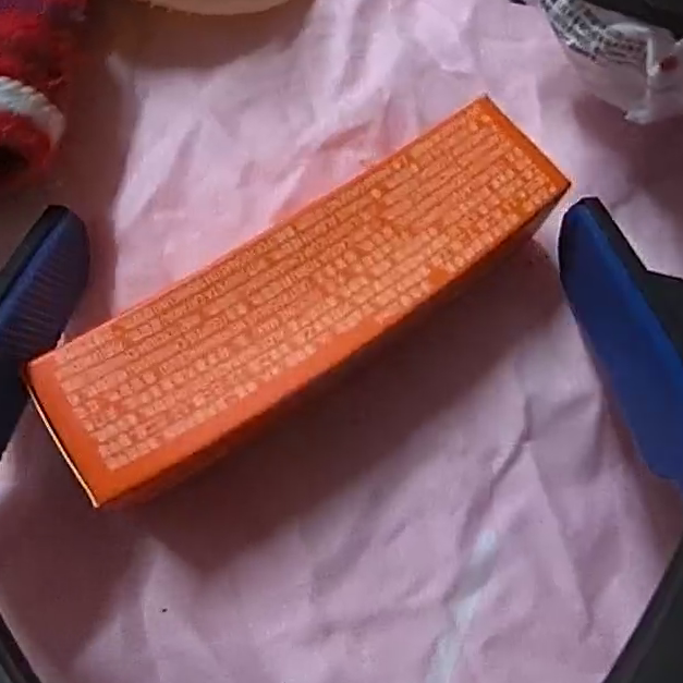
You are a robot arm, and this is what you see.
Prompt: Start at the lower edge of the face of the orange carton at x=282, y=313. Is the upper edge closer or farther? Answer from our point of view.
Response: farther

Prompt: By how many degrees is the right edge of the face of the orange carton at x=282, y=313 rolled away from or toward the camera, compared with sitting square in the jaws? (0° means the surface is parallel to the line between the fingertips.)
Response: away by 4°

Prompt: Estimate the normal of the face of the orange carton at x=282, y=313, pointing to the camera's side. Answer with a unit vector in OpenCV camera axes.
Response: [0.11, -0.28, -0.95]

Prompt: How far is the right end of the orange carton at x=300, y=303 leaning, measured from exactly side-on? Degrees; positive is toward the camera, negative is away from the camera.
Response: -18

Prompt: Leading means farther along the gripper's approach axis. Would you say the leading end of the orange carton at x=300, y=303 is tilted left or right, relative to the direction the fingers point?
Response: right

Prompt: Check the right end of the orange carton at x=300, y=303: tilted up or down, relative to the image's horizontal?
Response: up

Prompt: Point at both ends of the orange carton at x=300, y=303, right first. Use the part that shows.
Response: x=528, y=130 and x=60, y=454

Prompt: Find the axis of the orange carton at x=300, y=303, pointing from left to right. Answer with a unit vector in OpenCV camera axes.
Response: [0.76, -0.59, 0.27]

